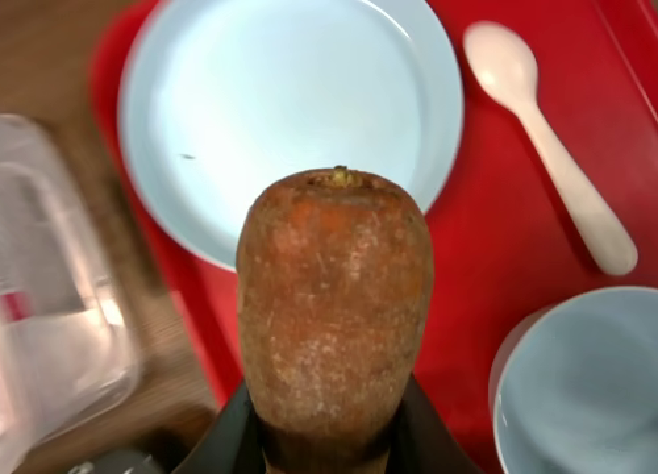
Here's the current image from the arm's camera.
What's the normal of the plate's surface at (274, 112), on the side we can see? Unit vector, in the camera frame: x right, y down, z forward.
x=-0.07, y=-0.06, z=-1.00
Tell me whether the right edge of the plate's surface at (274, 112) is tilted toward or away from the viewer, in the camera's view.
Toward.
